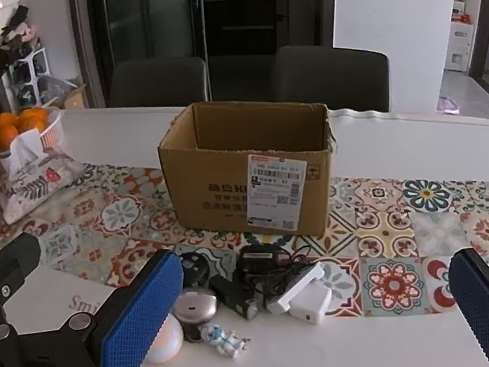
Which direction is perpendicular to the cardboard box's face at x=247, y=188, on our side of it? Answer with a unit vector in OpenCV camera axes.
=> [-0.19, 0.61, -0.76]
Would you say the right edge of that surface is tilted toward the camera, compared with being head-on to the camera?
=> Yes.
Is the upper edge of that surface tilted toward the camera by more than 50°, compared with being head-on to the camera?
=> No.
